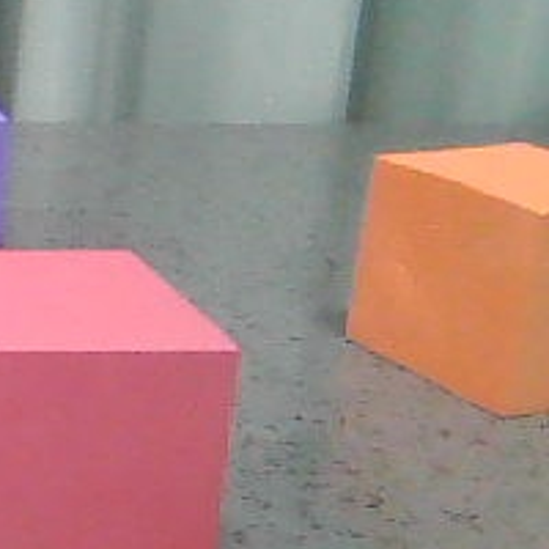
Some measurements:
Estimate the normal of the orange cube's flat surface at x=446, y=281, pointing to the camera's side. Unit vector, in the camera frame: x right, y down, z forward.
(-0.76, 0.13, -0.64)

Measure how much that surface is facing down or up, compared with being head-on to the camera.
11° down.

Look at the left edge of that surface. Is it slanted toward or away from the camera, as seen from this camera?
Away.

